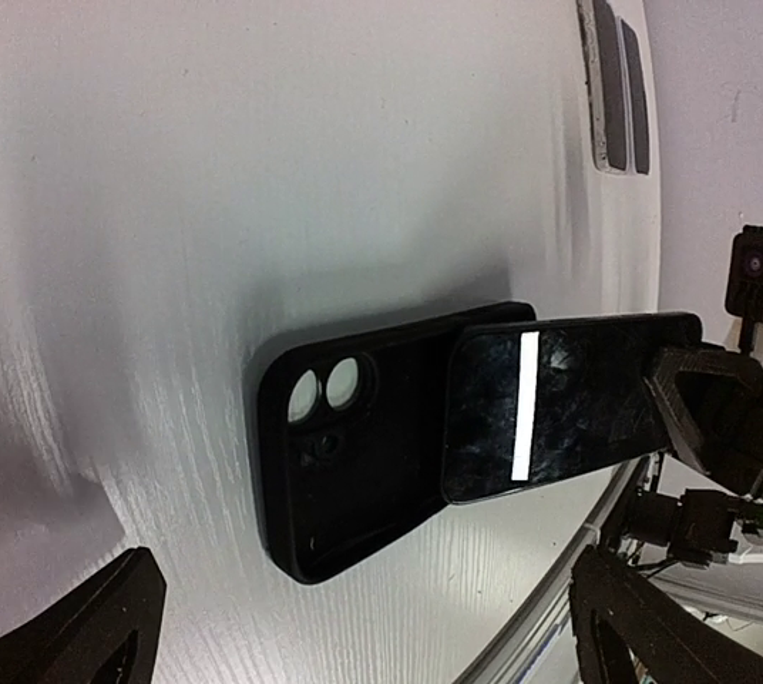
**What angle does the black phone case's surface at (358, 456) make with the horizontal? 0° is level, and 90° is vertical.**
2°

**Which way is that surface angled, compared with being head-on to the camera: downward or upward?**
down

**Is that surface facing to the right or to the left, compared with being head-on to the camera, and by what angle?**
right by 47°

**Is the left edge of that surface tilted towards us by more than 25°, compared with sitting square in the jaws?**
yep

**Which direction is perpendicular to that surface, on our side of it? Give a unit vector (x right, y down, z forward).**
(0.73, 0.13, -0.67)

